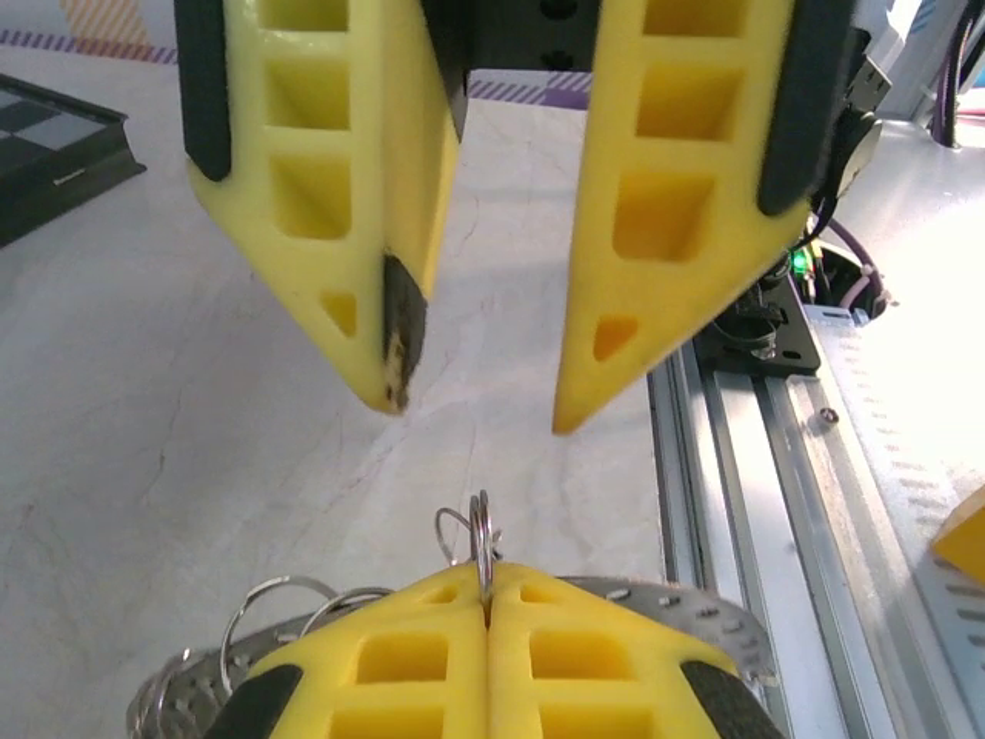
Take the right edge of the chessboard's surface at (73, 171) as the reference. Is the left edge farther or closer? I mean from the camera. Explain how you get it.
Normal (right, down, forward): [0.91, 0.35, -0.21]
Result: closer
